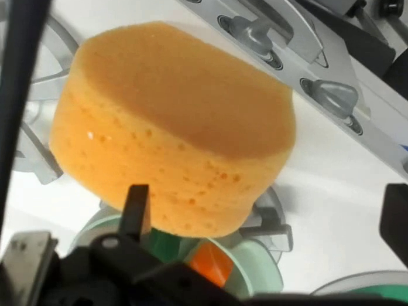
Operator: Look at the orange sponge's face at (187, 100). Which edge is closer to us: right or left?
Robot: the left edge
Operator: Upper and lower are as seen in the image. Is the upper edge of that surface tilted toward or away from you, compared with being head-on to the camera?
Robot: away from me
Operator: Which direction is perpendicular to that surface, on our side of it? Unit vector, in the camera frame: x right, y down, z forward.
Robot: [0.34, -0.73, -0.59]
